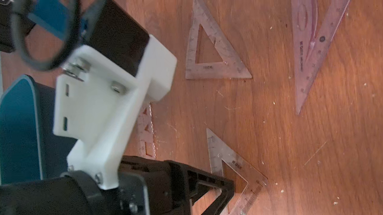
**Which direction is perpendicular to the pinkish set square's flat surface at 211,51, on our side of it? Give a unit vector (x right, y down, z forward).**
(-0.70, -0.21, -0.68)

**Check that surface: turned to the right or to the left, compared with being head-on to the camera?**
Left.

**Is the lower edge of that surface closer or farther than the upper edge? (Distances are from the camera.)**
Closer.

